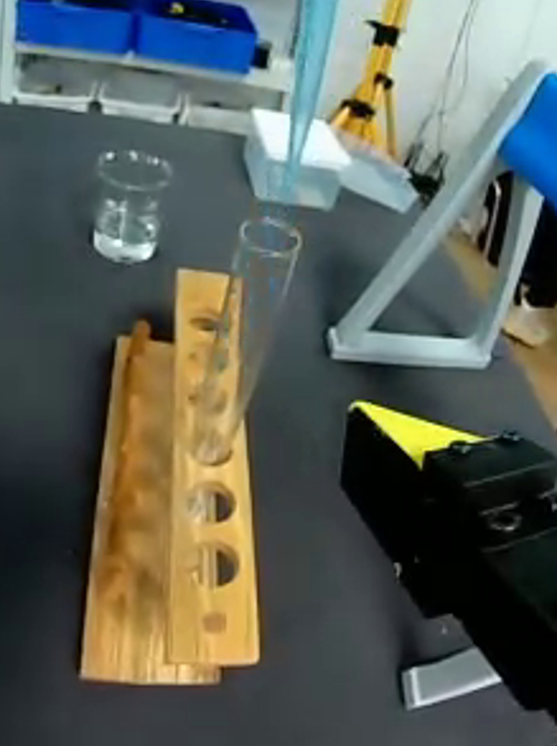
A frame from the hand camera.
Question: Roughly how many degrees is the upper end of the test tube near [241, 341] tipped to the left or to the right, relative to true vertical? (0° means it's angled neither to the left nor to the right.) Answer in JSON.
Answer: {"direction": "left", "degrees": 2}

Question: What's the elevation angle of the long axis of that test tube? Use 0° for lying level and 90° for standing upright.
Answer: 88 degrees

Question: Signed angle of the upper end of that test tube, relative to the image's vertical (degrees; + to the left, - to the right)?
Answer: -17

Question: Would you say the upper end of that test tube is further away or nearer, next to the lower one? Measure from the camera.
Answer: Nearer

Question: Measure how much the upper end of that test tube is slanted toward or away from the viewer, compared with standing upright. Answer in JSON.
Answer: {"direction": "none", "degrees": 0}

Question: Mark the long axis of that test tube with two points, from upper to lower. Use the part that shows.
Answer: [276, 217] and [202, 463]

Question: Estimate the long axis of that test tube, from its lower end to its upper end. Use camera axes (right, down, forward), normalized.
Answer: x=0.25, y=-0.66, z=-0.71

